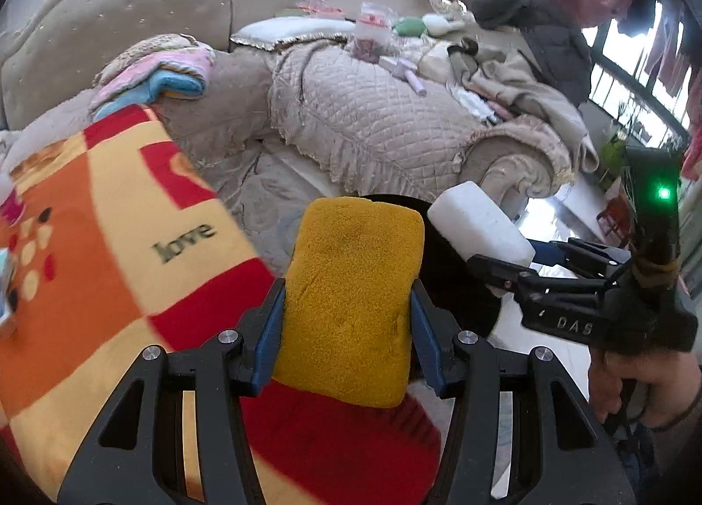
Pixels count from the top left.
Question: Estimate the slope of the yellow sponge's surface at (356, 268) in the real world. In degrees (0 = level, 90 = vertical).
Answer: 16°

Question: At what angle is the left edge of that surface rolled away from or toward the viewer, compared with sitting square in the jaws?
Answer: toward by 1°

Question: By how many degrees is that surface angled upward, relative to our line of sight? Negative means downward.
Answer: 23

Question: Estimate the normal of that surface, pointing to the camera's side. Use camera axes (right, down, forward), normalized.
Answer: (0.05, -0.45, -0.89)

